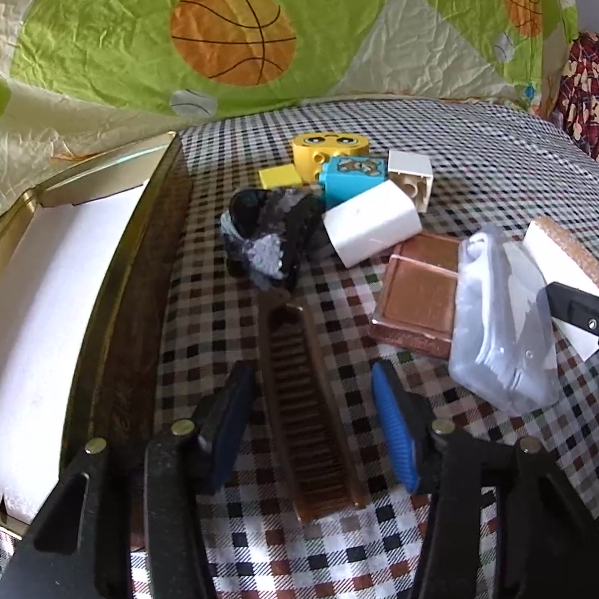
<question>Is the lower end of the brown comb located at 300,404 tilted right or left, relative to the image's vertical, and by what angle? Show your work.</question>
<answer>Ends: lower 327,518; upper 277,288
Result: 12° right</answer>
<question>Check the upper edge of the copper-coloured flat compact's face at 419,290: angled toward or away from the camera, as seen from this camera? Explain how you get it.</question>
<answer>Normal (right, down, forward): (-0.08, -0.63, -0.77)
Result: away</answer>
